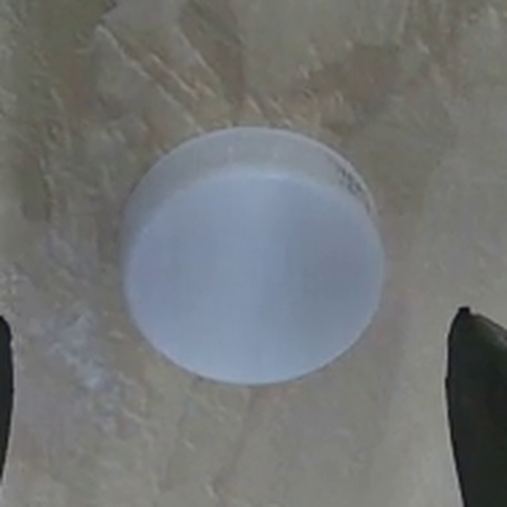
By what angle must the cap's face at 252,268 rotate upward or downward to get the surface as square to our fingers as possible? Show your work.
Normal (right, down, forward): x=-0.01, y=0.53, z=-0.85
Fingers: x=-0.01, y=-0.79, z=0.61
Result: turn it 20 deg down
